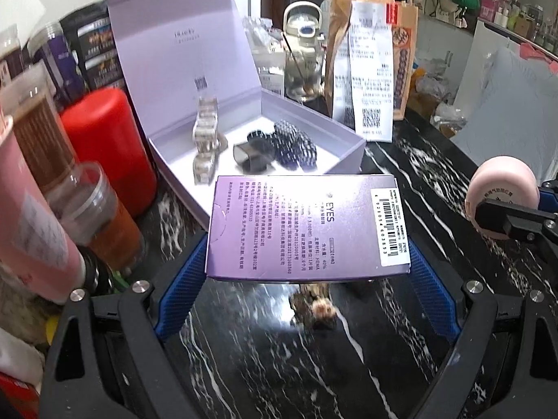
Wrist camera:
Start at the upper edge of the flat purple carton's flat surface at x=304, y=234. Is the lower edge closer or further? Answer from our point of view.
Closer.

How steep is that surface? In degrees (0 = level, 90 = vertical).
17 deg.

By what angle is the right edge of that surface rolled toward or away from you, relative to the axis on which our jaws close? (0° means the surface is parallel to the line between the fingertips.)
0 deg.

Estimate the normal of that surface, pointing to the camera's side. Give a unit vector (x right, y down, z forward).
[-0.08, -0.35, -0.93]

